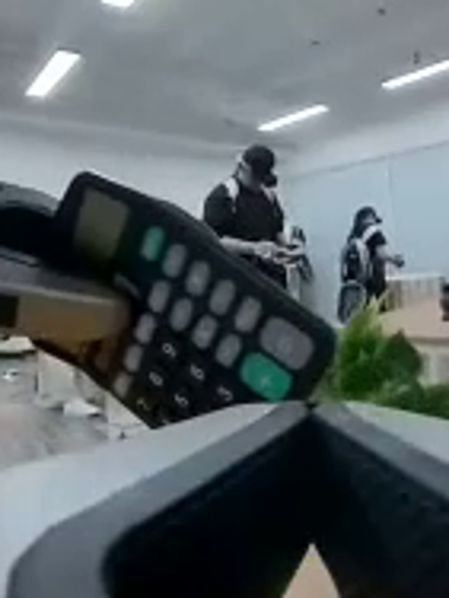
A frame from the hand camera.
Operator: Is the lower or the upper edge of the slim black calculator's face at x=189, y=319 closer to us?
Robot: Upper.
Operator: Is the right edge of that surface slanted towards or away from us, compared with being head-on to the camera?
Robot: Towards.
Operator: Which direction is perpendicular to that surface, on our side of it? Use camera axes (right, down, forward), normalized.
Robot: [-0.48, 0.30, -0.83]
